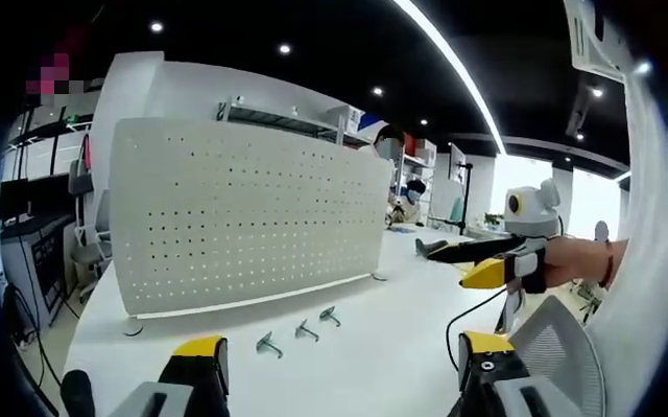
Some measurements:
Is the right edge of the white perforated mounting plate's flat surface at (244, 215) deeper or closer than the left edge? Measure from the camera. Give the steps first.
Normal (right, down, forward): x=0.63, y=0.14, z=-0.76
Result: deeper
